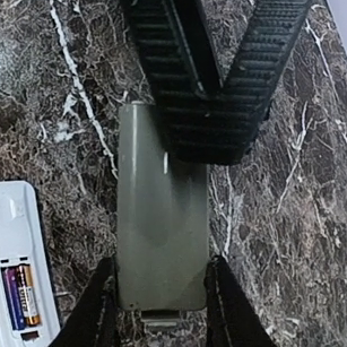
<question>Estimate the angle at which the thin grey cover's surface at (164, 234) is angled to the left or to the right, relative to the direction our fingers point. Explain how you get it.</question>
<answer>Normal (right, down, forward): x=0.10, y=0.04, z=-0.99
Fingers: x=-0.03, y=-0.64, z=0.77
Result: 5° right</answer>
